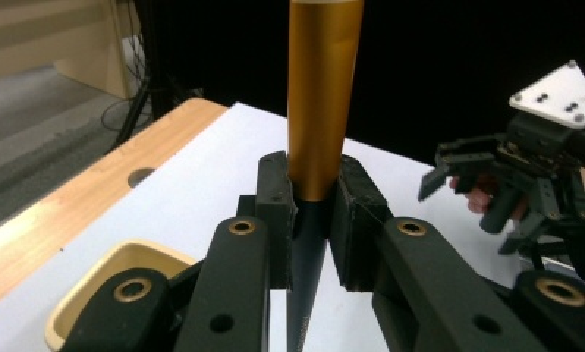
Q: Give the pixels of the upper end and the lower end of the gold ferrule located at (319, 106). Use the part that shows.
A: (327, 0) and (311, 200)
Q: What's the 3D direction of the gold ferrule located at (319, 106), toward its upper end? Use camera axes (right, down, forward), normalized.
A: x=0.03, y=-0.82, z=-0.57
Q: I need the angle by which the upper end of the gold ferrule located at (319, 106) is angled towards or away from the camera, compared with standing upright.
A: Away by 5 deg.
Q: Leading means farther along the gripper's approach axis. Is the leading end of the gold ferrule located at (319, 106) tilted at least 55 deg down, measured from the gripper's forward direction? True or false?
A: True.
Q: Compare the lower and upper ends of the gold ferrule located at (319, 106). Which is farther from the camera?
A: Lower.
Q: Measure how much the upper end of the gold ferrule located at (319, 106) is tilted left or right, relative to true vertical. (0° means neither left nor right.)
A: Left by 8 deg.
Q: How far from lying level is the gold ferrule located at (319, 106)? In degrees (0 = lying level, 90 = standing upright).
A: 81 deg.
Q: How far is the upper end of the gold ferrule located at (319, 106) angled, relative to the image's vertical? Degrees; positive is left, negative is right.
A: -5
